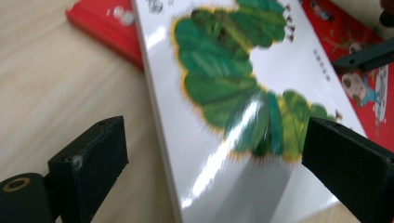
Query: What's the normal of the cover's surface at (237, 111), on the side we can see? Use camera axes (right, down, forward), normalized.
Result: [0.26, -0.32, -0.91]
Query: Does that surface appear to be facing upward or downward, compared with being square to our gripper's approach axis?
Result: up
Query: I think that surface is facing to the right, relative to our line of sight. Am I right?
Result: yes
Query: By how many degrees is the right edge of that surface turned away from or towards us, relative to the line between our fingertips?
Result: 15 degrees away
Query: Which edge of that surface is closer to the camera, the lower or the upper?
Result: lower
